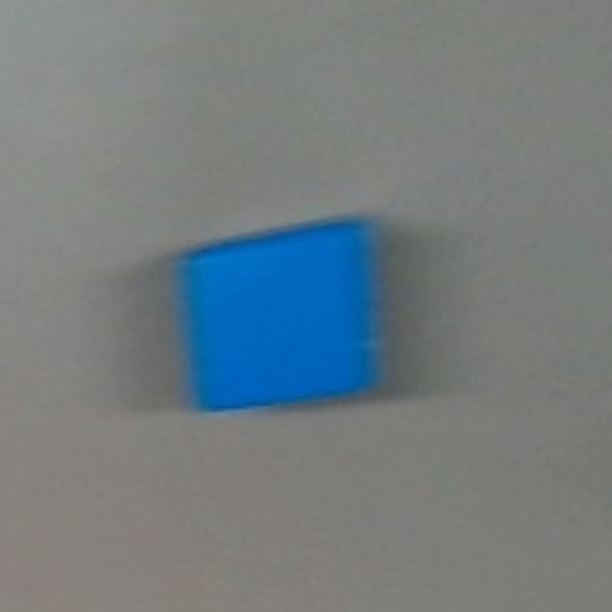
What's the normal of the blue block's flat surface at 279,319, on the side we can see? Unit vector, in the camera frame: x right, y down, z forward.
[-0.08, 0.09, -0.99]
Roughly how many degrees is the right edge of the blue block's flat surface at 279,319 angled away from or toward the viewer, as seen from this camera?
toward by 5°
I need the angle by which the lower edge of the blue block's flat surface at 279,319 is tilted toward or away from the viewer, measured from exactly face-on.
away by 6°
